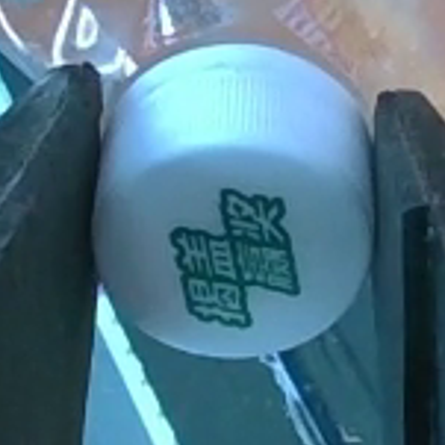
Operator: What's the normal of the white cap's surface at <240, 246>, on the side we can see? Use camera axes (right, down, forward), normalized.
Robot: (-0.07, 0.51, -0.86)
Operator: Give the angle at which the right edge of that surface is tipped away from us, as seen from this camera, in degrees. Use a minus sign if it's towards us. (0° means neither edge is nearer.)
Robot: -4
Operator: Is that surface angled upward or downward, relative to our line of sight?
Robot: Down.
